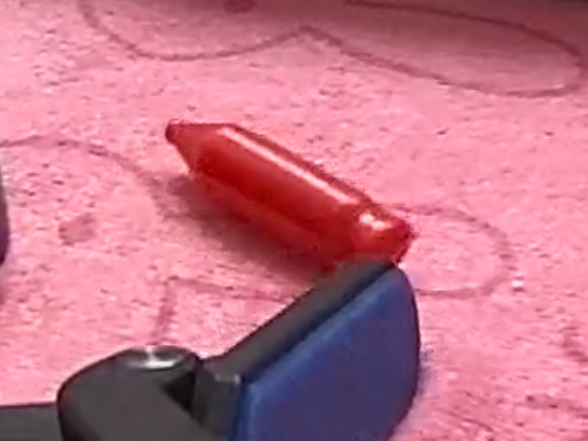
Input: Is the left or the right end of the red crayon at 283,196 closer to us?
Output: The right end.
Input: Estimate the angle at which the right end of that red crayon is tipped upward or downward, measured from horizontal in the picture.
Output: Downward by 29°.
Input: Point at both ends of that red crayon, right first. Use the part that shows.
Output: 401,260 and 166,129
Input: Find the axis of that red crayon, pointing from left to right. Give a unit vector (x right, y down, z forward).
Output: x=0.75, y=0.40, z=-0.53
